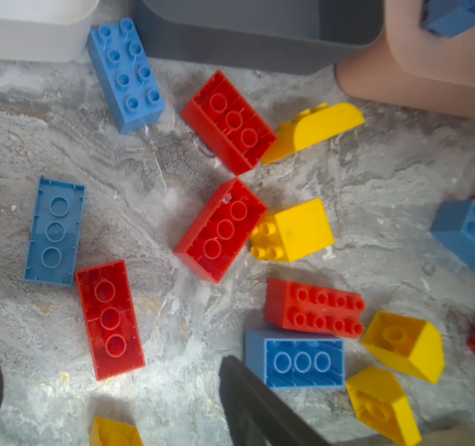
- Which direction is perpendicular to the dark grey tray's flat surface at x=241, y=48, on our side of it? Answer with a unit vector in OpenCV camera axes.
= x=-0.06, y=1.00, z=0.05
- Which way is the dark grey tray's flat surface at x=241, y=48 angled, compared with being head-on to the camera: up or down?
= Down
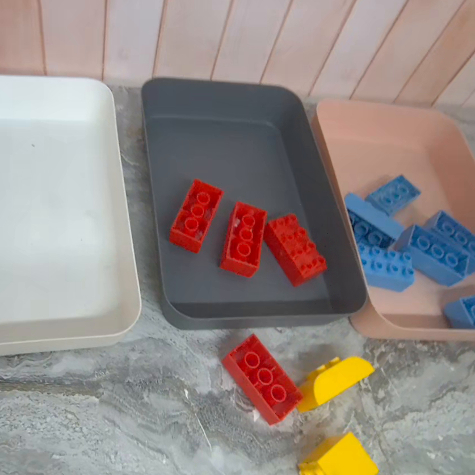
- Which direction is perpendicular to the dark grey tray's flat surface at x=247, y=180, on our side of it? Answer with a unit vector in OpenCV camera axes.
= x=0.33, y=-0.56, z=-0.76
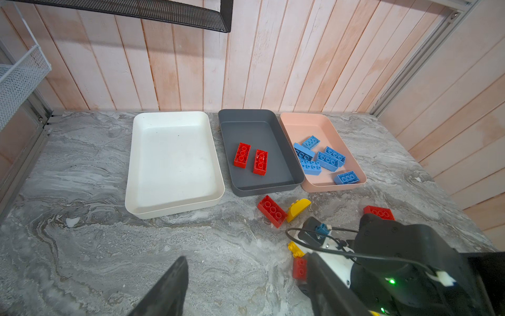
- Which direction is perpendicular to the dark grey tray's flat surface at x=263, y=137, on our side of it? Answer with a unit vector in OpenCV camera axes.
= x=0.21, y=-0.64, z=-0.74
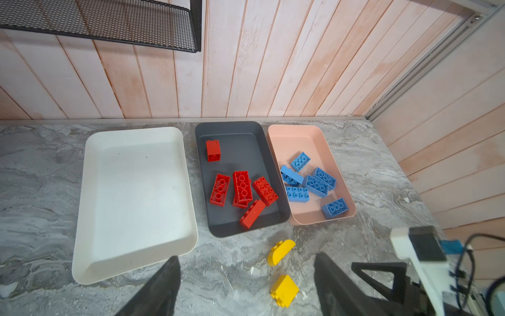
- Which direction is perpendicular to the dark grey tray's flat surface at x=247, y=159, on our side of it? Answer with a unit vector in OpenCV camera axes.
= x=0.27, y=-0.52, z=-0.81
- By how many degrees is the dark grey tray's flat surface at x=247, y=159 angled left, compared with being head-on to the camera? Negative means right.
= -17
